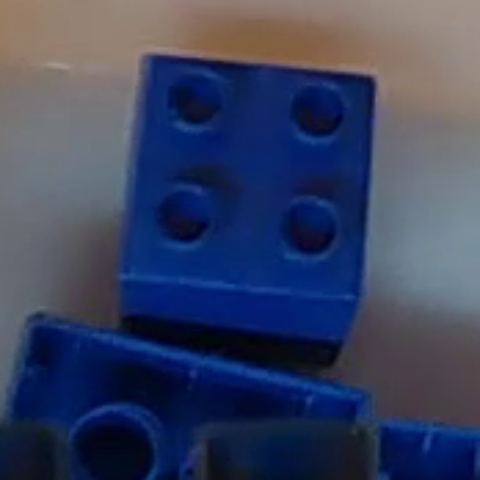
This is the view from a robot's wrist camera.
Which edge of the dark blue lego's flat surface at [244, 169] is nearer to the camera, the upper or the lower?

lower

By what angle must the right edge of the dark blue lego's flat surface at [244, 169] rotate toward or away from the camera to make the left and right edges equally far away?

turn it toward the camera by 3 degrees

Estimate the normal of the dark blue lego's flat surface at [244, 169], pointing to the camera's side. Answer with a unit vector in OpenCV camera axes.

x=0.05, y=-0.26, z=-0.96

